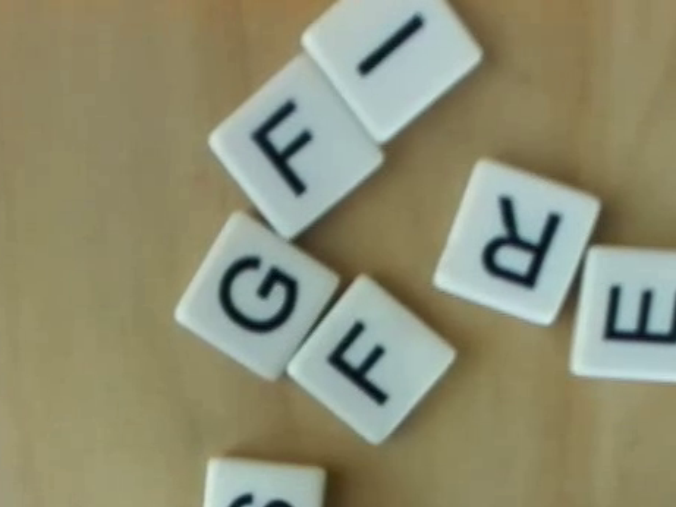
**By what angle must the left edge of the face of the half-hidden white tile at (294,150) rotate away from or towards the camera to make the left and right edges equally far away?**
Turn it 4° towards the camera.

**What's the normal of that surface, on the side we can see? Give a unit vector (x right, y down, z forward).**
x=-0.03, y=0.02, z=-1.00

